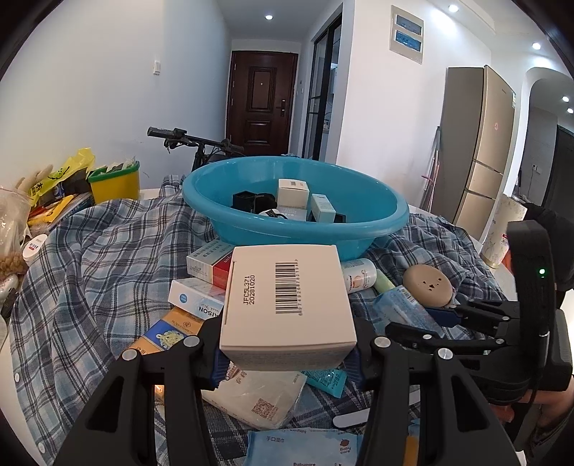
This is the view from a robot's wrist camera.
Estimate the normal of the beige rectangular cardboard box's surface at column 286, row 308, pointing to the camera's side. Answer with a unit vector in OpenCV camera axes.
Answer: (0.02, -0.72, -0.70)
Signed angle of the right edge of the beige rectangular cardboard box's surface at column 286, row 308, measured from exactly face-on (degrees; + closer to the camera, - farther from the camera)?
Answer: -1
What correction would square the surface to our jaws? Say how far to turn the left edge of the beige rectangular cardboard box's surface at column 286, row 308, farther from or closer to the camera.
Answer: 0°
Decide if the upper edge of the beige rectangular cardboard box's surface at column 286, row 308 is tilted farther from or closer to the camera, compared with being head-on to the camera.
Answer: farther
